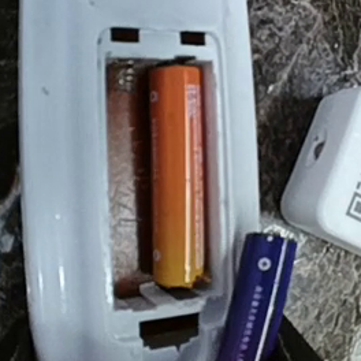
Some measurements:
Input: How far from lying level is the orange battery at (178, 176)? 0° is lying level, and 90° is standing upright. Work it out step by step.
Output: Ends: upper (175, 66); lower (180, 286)
Axis, lower to upper (right, down, forward): [-0.02, -1.00, -0.07]
Up: [0.24, 0.03, -0.97]
Result: 2°
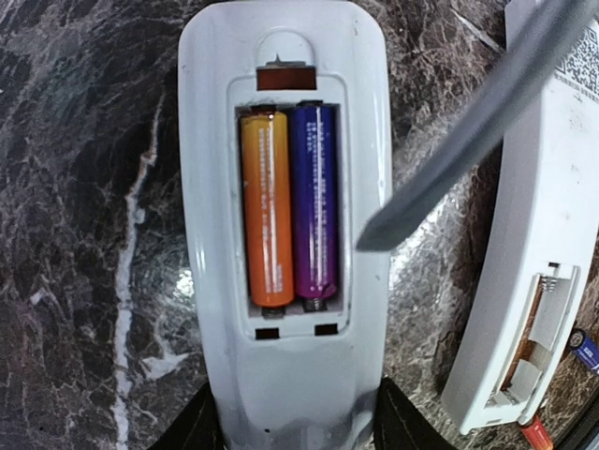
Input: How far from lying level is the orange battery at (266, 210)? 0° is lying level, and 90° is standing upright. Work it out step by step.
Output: Ends: upper (263, 112); lower (271, 308)
Axis, lower to upper (right, down, forward): [-0.03, -0.99, -0.16]
Up: [0.04, 0.14, -0.99]
Result: 1°
